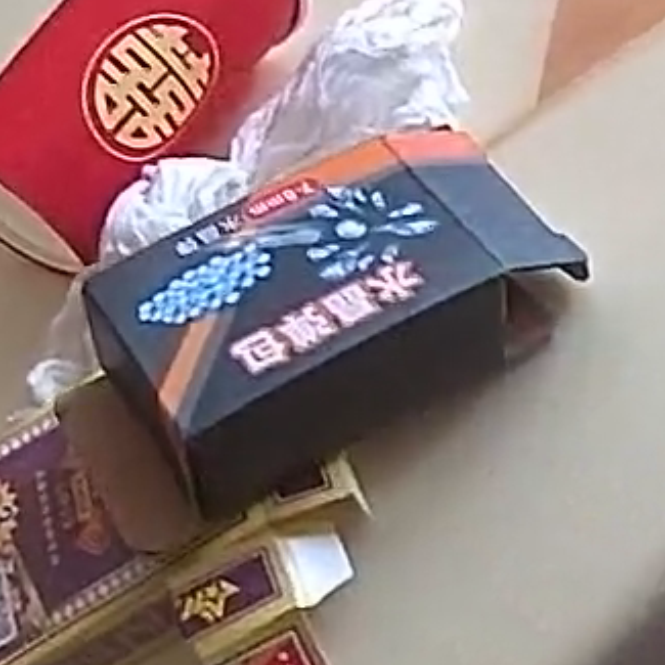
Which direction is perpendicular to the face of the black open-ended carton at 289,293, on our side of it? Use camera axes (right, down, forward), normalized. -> [-0.07, -0.68, -0.73]
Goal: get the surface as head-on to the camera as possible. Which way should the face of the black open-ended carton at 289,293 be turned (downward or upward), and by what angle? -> turn it 45 deg downward
